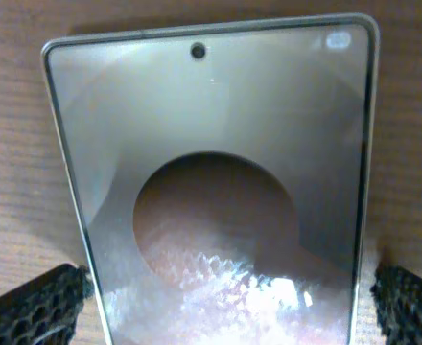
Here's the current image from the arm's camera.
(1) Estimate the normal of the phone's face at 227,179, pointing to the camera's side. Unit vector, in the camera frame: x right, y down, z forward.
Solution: x=-0.13, y=0.30, z=-0.95
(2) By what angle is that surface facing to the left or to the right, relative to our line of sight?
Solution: 5 deg left
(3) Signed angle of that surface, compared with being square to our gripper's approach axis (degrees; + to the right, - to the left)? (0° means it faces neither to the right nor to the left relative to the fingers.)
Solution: -4
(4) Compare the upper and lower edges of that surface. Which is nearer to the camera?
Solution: Upper
